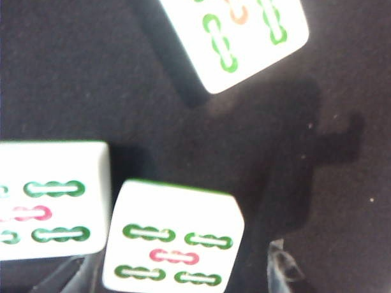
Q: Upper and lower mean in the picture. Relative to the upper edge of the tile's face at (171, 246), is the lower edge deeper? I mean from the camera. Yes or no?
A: yes
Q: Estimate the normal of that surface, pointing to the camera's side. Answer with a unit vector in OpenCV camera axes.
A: x=0.08, y=0.30, z=-0.95
